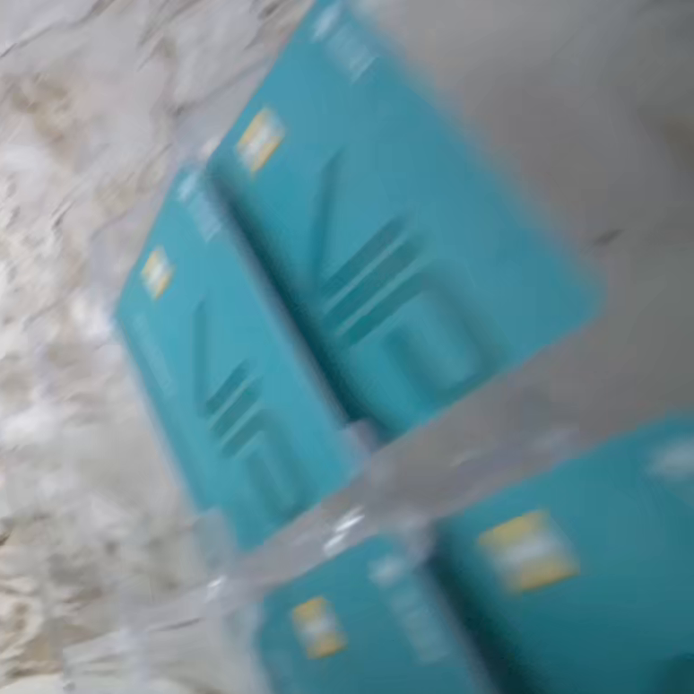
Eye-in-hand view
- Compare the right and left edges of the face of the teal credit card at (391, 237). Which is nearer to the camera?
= The right edge
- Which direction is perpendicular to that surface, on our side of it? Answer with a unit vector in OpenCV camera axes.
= (-0.65, -0.02, -0.76)
